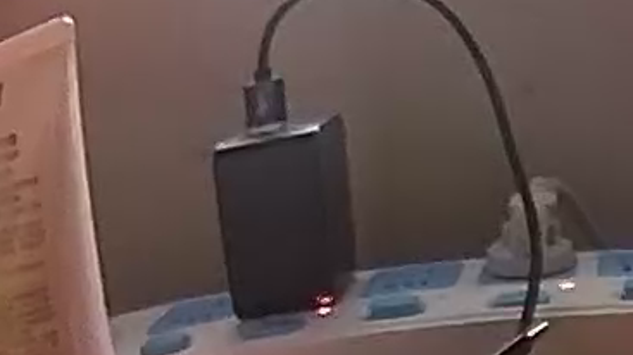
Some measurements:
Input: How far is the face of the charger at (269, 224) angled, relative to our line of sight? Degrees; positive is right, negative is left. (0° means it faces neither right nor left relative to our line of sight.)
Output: -4
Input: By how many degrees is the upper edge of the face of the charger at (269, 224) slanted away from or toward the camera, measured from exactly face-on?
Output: 13 degrees toward
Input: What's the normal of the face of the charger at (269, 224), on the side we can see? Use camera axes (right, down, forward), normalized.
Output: [-0.04, 0.18, -0.98]
